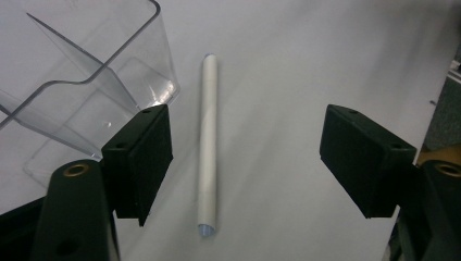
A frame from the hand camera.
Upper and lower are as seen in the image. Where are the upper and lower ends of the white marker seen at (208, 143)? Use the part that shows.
(210, 53) and (206, 236)
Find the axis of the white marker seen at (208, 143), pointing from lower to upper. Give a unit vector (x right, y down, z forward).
[-0.01, -0.95, 0.32]
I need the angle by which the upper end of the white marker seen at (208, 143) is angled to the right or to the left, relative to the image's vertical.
Right by 1°.
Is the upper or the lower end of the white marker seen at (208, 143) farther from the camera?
Upper.
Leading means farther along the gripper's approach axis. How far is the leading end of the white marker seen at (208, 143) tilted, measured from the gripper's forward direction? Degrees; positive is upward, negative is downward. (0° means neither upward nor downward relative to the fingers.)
54
